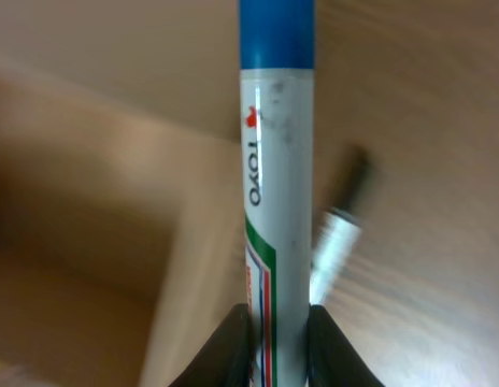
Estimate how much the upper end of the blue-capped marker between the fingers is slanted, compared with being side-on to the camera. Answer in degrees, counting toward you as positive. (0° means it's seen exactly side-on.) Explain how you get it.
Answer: Ends: upper x=278, y=0; lower x=279, y=386
Axis, lower to upper (right, down, forward): (-0.02, -0.98, -0.18)
Result: 13
